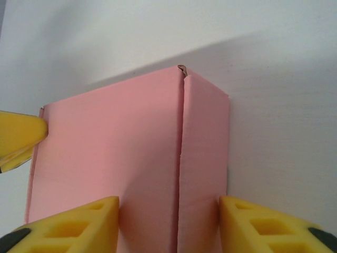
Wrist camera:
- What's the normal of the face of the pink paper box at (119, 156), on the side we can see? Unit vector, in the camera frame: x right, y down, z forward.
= x=-0.64, y=-0.15, z=-0.75
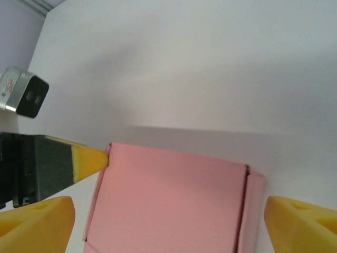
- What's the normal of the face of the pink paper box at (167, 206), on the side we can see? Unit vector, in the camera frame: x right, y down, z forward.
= x=-0.58, y=-0.23, z=-0.78
